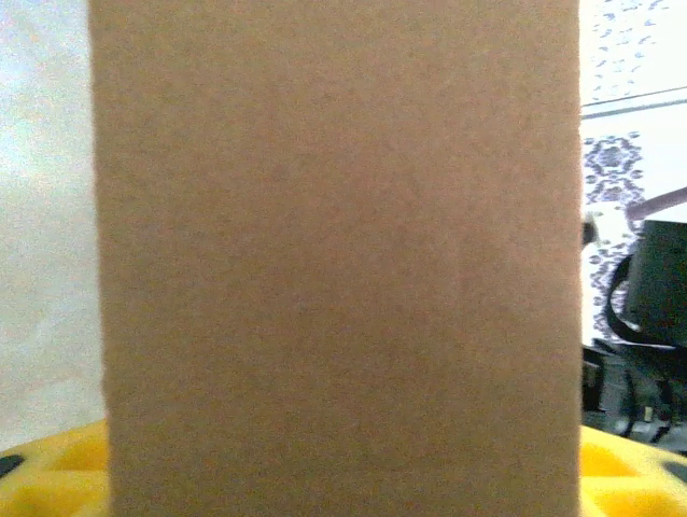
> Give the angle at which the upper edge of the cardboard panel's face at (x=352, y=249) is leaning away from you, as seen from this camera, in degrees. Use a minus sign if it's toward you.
-1
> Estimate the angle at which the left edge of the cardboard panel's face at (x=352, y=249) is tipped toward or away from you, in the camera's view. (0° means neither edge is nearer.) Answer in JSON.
{"direction": "toward", "degrees": 6}
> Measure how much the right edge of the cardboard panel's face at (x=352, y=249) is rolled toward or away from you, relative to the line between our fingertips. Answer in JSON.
{"direction": "away", "degrees": 4}
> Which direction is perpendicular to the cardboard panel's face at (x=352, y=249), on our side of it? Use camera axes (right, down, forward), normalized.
(0.08, 0.03, -1.00)
